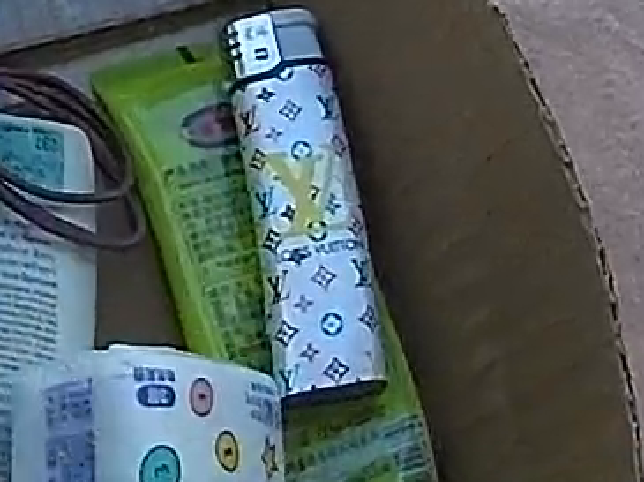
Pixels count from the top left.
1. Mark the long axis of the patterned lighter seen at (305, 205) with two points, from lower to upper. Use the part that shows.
(333, 401) and (261, 12)
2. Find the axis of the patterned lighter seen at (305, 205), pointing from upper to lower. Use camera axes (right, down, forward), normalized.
[0.21, 0.89, -0.40]
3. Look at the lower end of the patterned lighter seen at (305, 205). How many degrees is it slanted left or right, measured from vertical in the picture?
10 degrees right
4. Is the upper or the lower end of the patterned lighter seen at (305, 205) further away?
The upper end
